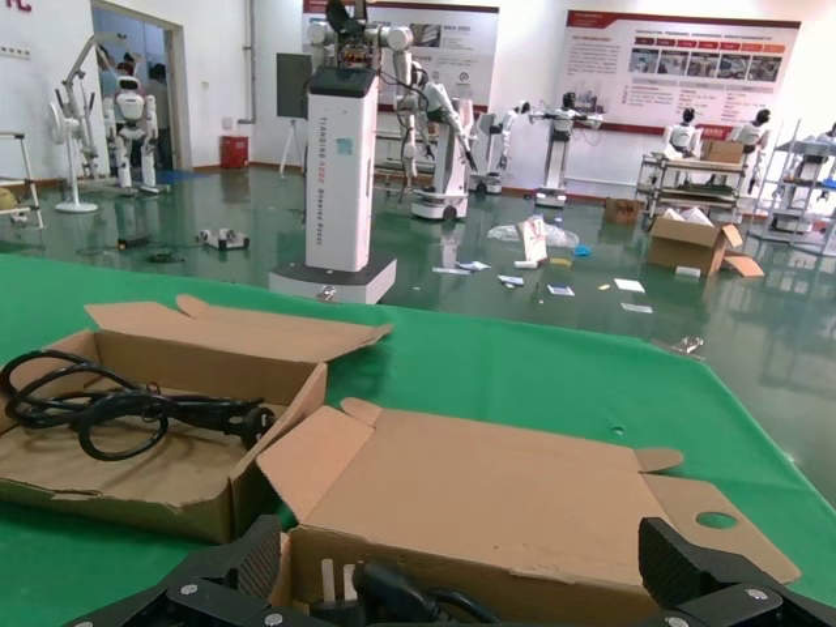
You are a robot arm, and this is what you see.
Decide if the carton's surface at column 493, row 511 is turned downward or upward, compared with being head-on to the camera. Upward
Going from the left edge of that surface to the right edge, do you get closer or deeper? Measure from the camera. Deeper
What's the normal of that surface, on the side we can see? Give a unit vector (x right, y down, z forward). [0.13, -0.98, -0.15]
